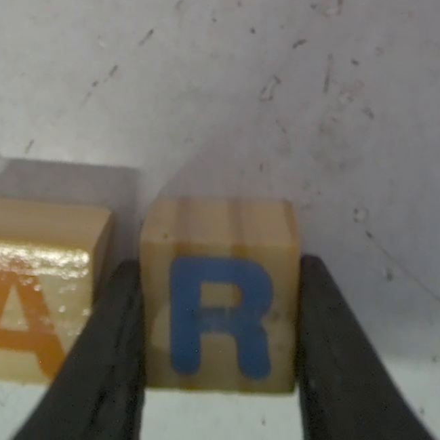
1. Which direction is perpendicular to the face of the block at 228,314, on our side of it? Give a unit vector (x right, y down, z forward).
[-0.06, 0.43, -0.90]
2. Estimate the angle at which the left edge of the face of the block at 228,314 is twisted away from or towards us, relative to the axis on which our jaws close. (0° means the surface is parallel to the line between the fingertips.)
4° away
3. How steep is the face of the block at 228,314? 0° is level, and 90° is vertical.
5°
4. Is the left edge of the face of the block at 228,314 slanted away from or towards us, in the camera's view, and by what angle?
3° away
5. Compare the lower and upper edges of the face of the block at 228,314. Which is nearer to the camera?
Upper
